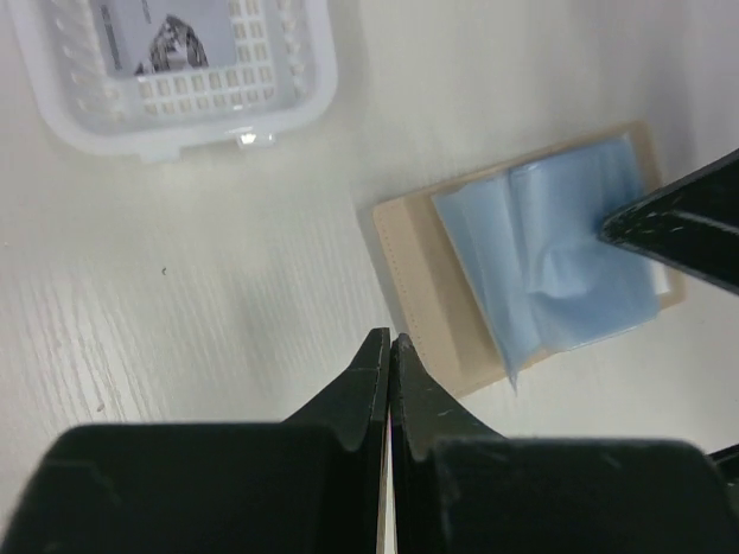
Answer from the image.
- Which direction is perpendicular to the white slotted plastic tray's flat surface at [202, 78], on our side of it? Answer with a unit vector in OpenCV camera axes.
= (0.15, 0.09, -0.98)
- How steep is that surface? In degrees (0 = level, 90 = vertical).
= 1 degree
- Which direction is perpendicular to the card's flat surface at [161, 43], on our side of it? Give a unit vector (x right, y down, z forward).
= (0.15, 0.13, -0.98)
